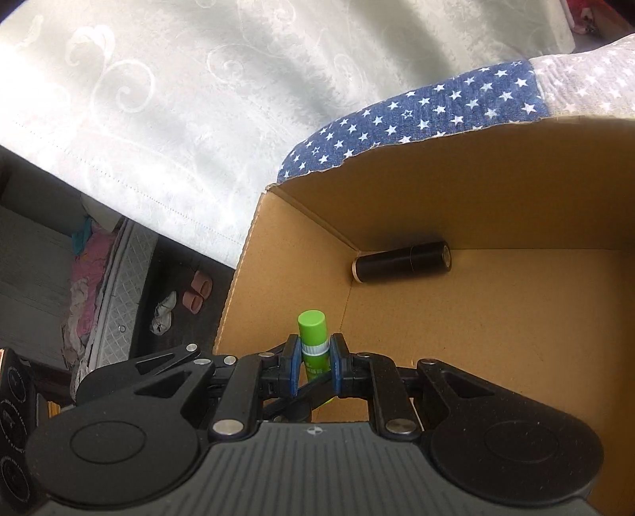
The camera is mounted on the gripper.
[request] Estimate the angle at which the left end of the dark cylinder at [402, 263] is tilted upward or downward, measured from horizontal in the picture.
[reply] down by 10°
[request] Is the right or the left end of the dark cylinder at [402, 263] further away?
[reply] left
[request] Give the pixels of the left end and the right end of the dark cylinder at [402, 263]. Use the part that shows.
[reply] [352, 272] and [451, 254]
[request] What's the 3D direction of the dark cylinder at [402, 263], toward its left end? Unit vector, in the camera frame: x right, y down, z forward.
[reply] x=-0.69, y=0.17, z=0.70
